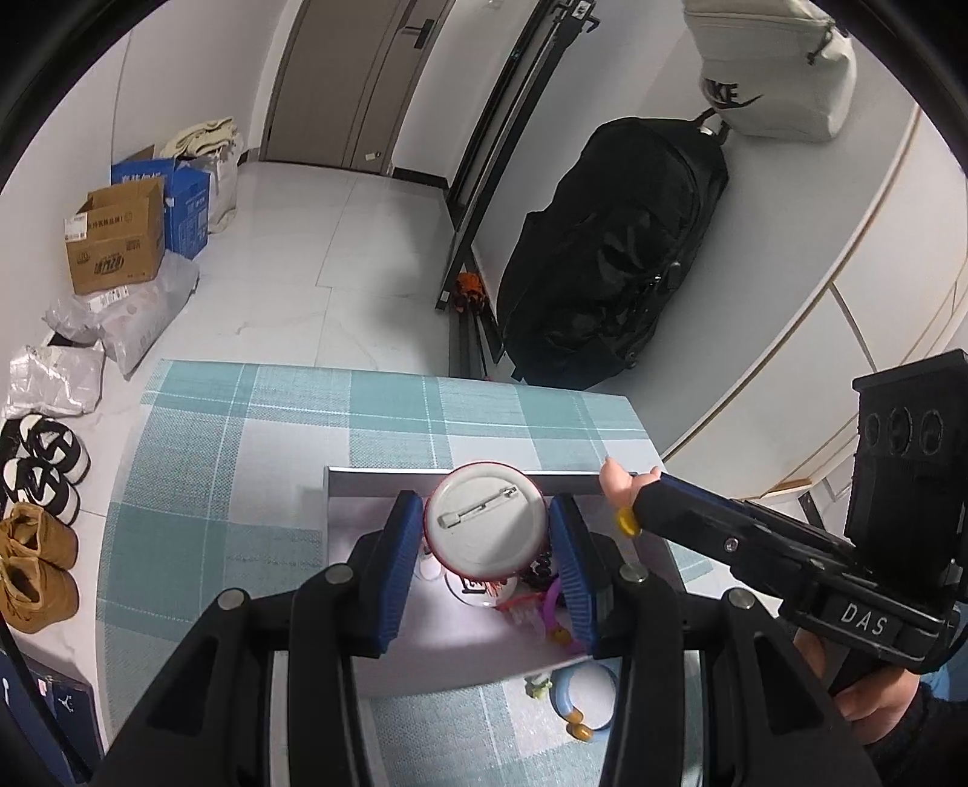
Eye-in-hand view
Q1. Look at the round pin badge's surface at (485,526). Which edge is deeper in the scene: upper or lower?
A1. the upper edge

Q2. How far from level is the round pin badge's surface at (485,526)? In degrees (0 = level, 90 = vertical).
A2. 25 deg

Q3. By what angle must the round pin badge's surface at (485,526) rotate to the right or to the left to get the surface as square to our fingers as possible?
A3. 0 deg

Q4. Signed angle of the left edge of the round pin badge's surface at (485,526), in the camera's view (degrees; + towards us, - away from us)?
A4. 1

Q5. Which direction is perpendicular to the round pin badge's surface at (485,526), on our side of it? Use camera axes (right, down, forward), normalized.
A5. x=0.02, y=-0.52, z=-0.85

